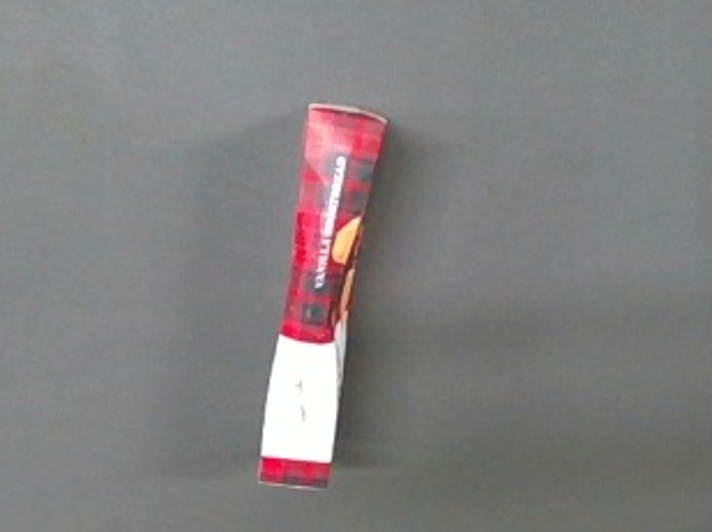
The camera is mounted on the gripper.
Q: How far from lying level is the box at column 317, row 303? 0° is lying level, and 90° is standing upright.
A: 3 degrees
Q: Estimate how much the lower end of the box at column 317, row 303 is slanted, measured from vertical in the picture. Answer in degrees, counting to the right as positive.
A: -8
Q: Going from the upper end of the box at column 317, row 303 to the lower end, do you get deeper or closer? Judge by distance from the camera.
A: deeper
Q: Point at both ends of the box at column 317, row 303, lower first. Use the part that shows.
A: column 290, row 487 and column 345, row 107
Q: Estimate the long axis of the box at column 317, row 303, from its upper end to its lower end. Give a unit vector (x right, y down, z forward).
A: (-0.16, 0.98, 0.11)
